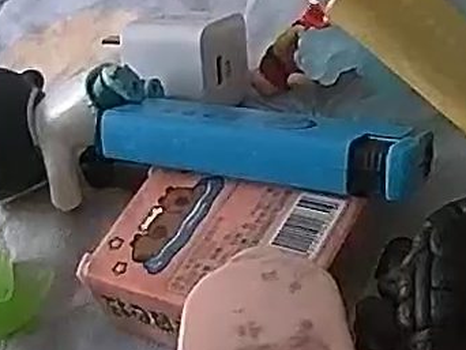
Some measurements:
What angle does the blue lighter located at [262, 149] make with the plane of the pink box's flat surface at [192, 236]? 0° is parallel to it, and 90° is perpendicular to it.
0°
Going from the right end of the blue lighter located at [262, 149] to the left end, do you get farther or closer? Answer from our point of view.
farther
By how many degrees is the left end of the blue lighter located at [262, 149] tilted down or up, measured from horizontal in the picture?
up by 8°
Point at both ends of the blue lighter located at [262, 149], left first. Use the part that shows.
[95, 124] and [429, 173]
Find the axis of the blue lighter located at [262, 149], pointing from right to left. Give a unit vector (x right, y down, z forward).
(-0.85, -0.14, 0.50)
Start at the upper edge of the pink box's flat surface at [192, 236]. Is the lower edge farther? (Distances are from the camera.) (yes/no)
no
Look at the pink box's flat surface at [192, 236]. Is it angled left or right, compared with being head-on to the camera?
left
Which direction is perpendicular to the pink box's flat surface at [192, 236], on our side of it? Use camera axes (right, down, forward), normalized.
(-0.28, -0.70, -0.66)
